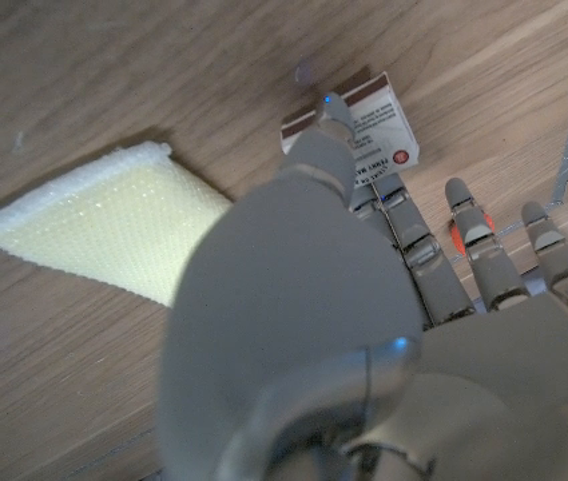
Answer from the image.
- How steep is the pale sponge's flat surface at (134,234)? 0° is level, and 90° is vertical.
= 5 degrees
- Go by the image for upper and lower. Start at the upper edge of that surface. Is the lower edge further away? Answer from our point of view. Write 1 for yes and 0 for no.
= 1
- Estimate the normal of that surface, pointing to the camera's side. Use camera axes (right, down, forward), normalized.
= [0.18, 0.77, -0.61]
